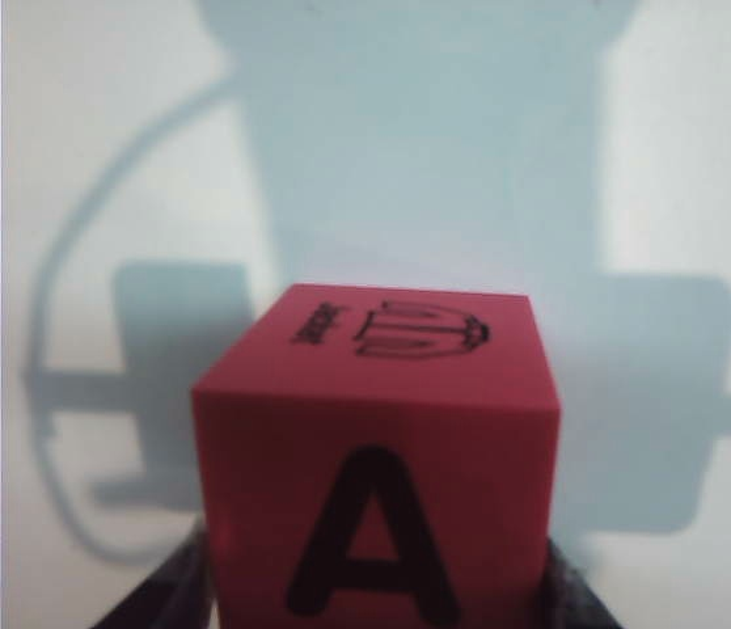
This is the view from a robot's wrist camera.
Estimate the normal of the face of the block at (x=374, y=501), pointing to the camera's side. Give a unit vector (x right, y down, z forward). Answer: (-0.11, 0.33, -0.94)
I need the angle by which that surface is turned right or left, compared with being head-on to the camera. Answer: Left by 7°.
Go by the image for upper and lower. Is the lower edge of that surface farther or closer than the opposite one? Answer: Farther.
